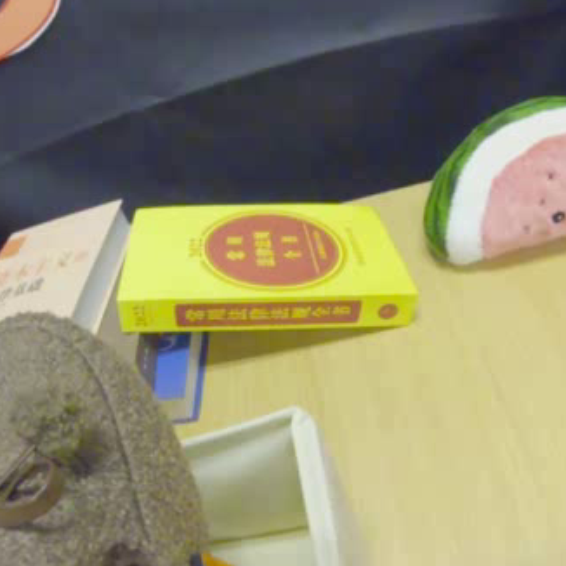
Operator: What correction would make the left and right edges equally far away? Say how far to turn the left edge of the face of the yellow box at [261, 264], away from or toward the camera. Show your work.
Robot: Normal (right, down, forward): (0.05, -0.76, -0.65)
Result: Turn it away from the camera by 2 deg
